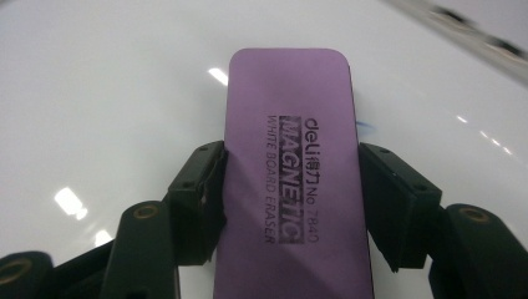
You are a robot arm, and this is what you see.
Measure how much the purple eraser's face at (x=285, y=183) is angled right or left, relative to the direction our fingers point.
3° left.
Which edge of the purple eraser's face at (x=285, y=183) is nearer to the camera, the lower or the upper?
Lower.
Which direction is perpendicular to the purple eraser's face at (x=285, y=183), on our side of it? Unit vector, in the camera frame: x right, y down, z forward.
[-0.03, -0.29, -0.96]
